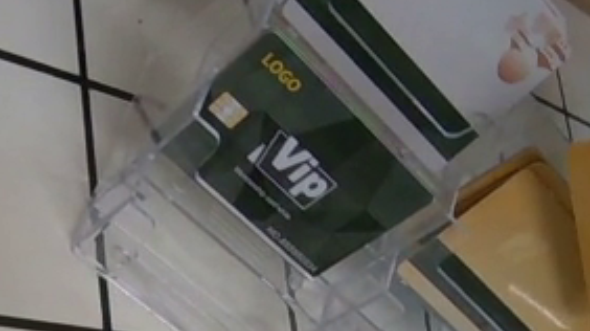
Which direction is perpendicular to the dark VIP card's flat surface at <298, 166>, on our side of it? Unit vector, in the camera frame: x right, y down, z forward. x=0.05, y=0.53, z=-0.85
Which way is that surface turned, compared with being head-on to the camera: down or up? Down
